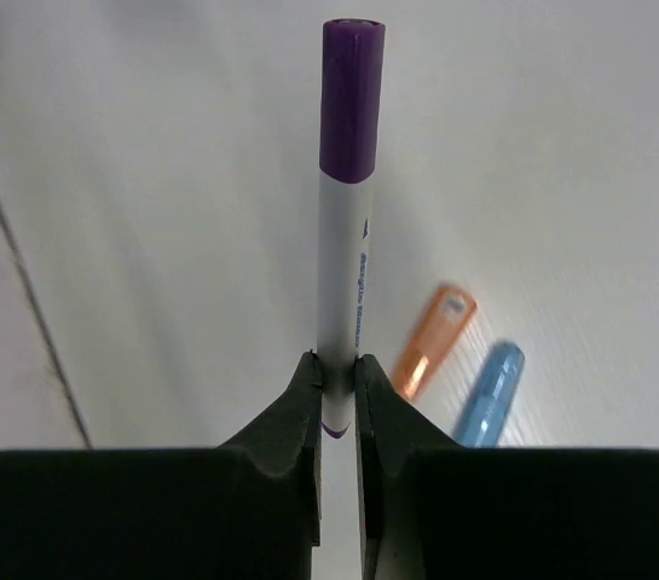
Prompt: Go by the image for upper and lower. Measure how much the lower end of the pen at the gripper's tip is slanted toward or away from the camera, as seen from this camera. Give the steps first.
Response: Ends: lower x=335, y=437; upper x=353, y=19
Axis, upper to lower (right, down, forward): (-0.02, 0.85, 0.53)
Result: 31° away

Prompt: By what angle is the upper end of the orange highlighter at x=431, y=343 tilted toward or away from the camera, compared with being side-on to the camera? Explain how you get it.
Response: Ends: upper x=463, y=290; lower x=399, y=395
Axis, lower to upper (right, down, forward): (0.49, -0.86, -0.15)
Result: 8° toward

